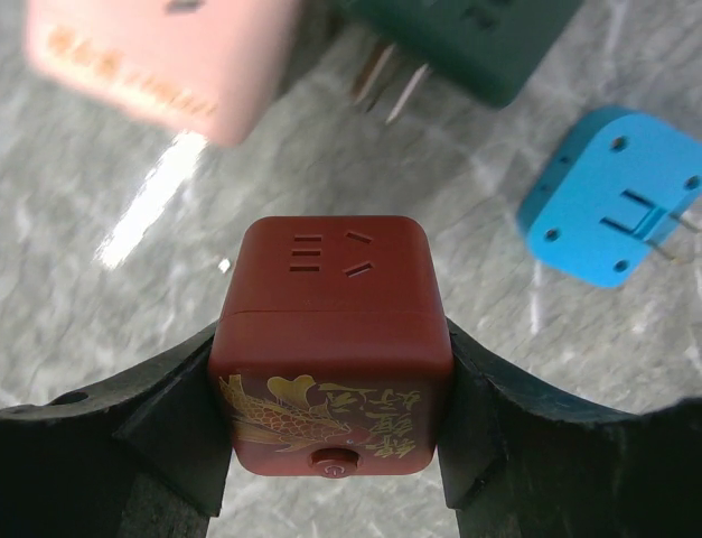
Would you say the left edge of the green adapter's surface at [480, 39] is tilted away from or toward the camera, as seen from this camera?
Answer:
toward the camera
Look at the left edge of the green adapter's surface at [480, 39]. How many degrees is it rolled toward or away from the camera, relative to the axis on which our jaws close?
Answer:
8 degrees toward the camera
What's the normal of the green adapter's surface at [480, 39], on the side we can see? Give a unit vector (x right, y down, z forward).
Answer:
(0.12, 0.49, -0.87)
